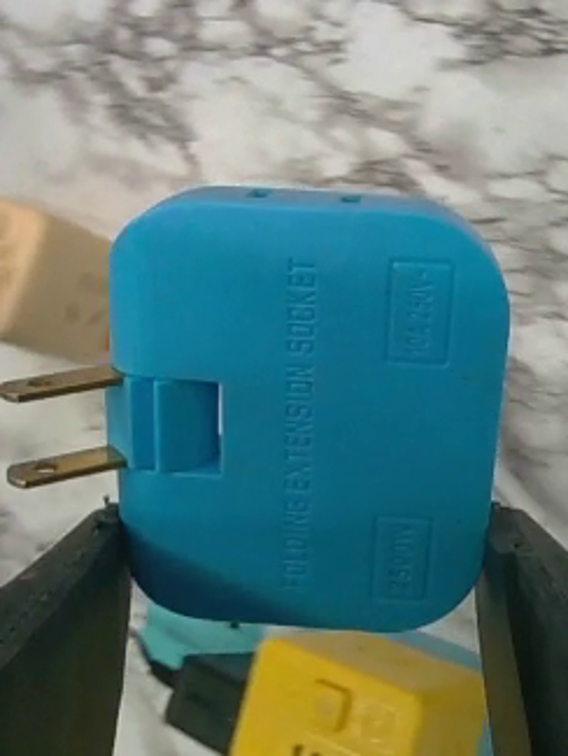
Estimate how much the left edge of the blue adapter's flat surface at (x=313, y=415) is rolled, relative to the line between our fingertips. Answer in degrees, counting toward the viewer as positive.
-2
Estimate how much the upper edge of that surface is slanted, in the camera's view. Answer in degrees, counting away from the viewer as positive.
-19
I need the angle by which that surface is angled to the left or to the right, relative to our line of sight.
5 degrees left
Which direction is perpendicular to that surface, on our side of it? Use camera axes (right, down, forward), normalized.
[-0.12, 0.28, -0.95]
